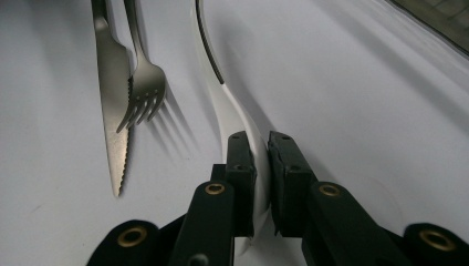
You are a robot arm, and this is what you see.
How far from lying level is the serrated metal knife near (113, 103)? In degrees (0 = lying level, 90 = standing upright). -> 1°
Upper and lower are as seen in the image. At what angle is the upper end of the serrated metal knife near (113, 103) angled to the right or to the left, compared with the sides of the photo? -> 5° to the left
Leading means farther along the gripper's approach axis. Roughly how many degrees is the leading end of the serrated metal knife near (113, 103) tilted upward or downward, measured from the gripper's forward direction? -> 51° upward
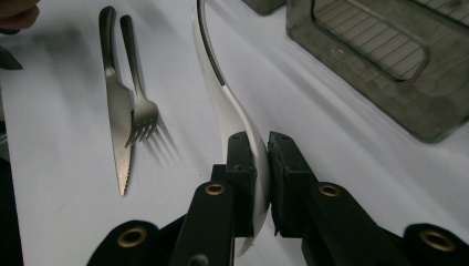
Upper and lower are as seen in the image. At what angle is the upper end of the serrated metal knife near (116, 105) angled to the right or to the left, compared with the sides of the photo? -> 8° to the left
